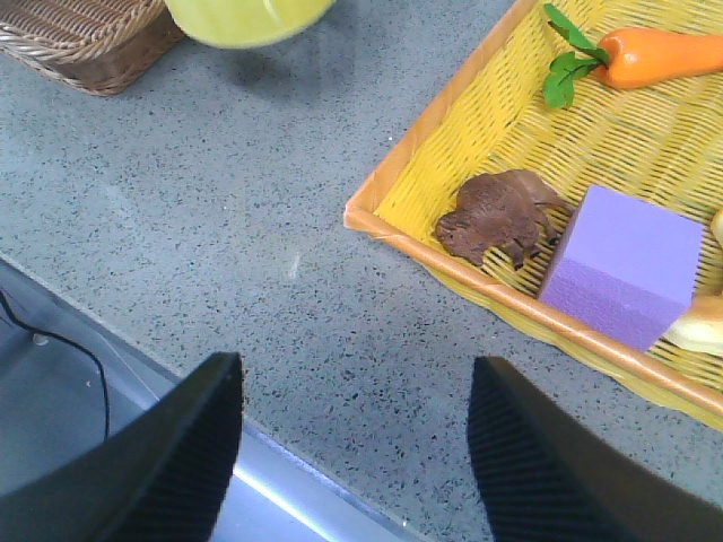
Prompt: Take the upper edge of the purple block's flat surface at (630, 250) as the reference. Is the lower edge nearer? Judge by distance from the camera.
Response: Yes.

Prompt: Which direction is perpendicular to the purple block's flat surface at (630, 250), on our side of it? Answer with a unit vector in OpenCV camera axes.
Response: x=0.03, y=-0.58, z=-0.82

